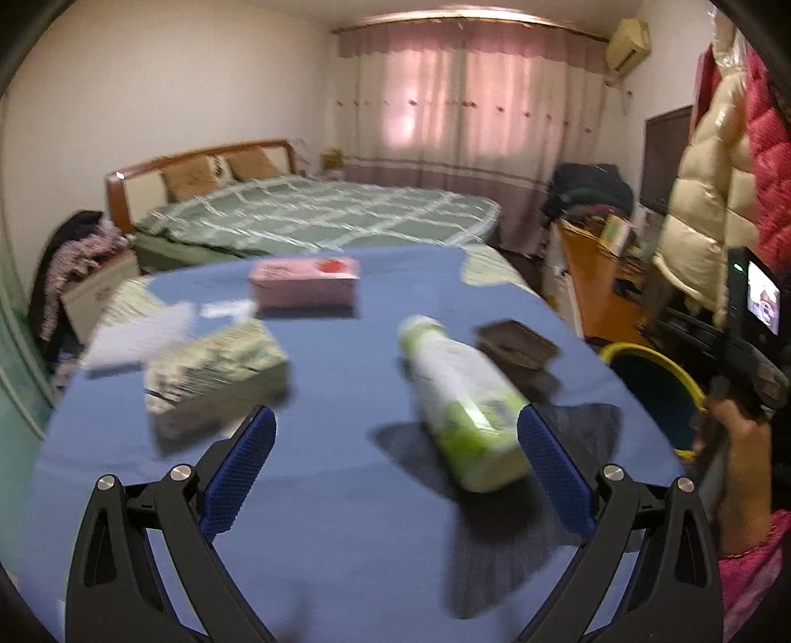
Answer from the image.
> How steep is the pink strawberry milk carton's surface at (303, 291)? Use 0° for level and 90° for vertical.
86 degrees.
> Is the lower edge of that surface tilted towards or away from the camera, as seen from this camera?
Away.
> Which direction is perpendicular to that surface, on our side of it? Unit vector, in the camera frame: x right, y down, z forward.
(0.12, 0.51, -0.85)
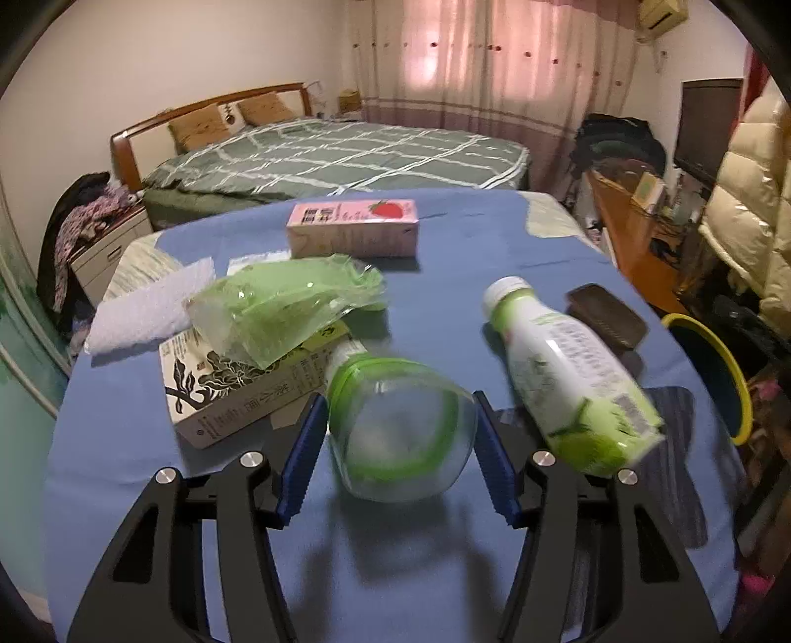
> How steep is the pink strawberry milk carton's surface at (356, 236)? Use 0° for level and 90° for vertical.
87 degrees.
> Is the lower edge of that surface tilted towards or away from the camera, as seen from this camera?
Away.
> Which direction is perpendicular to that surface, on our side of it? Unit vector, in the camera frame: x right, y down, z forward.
(0.07, 0.67, -0.74)
